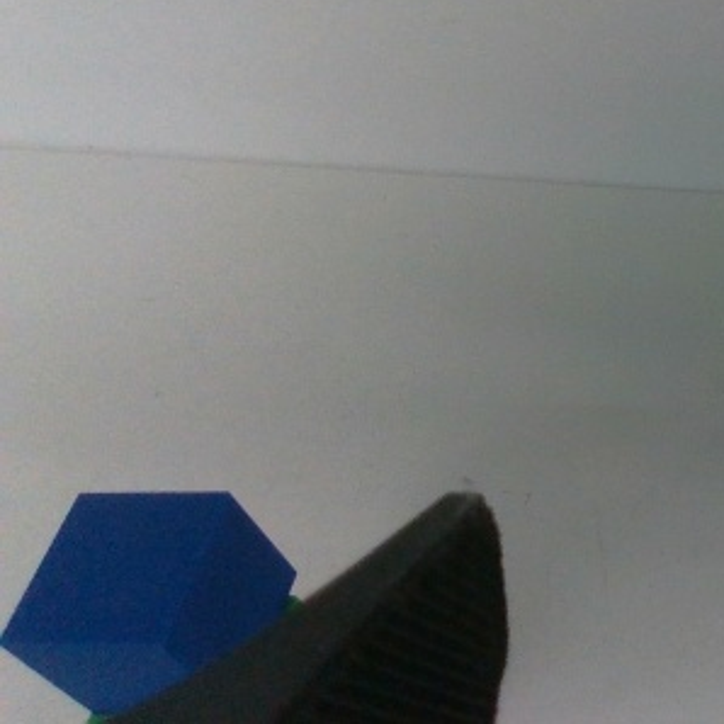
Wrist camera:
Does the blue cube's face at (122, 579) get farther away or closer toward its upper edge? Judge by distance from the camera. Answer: farther away
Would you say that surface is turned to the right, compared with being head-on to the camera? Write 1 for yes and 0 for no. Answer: 0
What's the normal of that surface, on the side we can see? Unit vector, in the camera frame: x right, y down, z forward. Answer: [-0.32, -0.60, -0.74]
